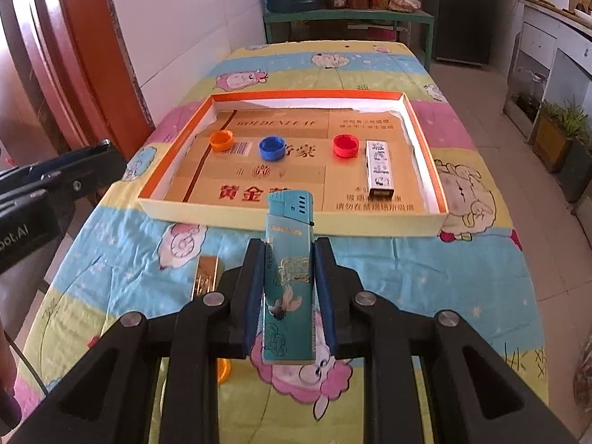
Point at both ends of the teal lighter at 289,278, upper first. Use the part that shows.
289,190 and 288,364
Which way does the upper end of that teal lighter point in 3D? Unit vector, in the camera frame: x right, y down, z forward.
(0.00, -0.91, 0.42)
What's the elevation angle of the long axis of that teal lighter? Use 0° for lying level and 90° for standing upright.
12°.
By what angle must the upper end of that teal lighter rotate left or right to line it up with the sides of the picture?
0°.
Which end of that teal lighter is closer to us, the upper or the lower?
Lower.
